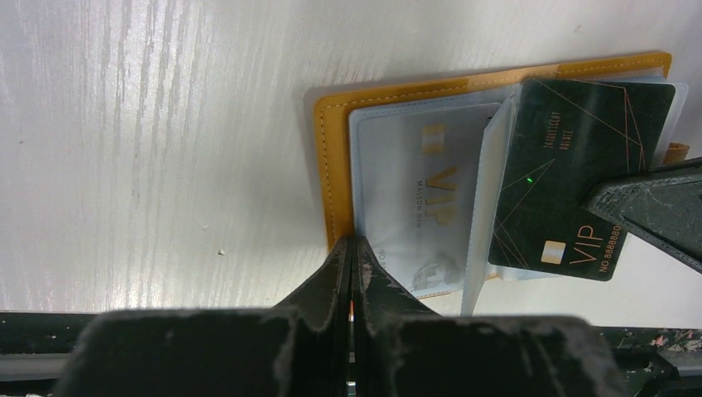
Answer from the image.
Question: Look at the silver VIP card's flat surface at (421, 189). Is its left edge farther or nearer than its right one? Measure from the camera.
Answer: nearer

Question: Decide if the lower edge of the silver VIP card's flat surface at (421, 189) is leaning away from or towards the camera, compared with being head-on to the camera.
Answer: away

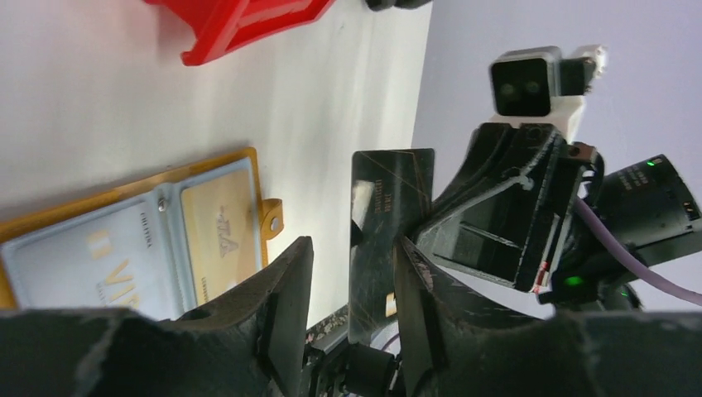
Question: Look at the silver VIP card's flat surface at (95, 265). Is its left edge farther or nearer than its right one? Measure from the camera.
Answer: nearer

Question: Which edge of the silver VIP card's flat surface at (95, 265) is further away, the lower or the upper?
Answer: lower

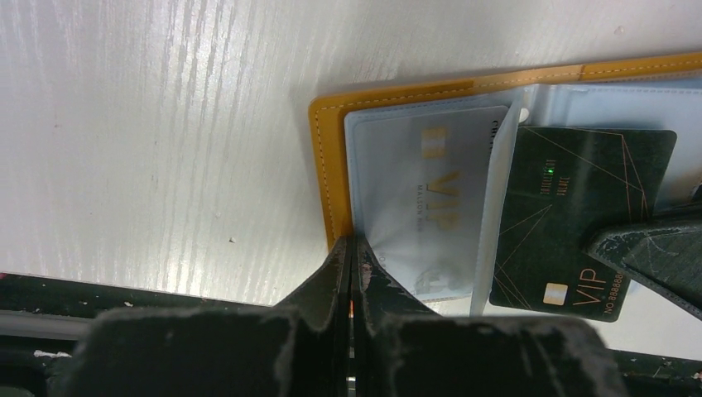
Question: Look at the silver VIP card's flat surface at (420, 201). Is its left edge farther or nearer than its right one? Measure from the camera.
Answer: nearer

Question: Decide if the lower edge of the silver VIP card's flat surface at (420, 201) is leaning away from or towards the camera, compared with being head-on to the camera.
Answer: away

